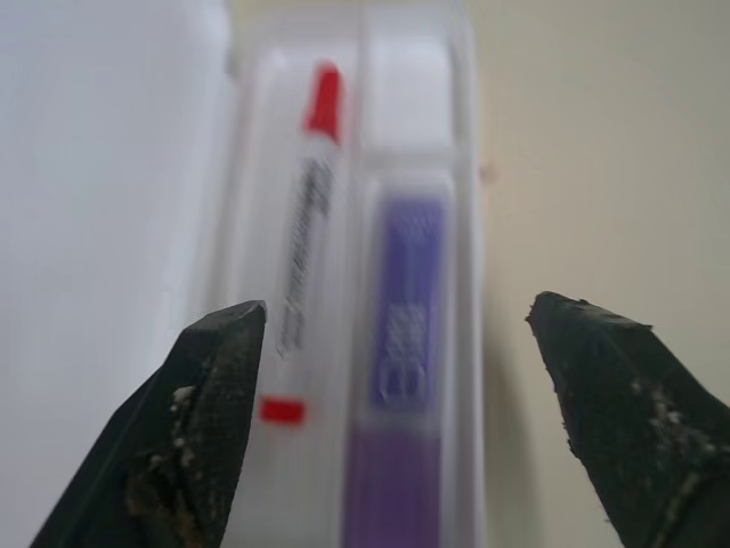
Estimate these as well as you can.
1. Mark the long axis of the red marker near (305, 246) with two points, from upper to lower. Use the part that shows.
(332, 64) and (278, 423)
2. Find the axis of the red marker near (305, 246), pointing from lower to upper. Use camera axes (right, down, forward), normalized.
(0.11, -0.96, 0.26)
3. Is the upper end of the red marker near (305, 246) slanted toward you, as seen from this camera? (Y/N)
N
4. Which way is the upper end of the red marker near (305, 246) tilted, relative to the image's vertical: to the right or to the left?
to the right
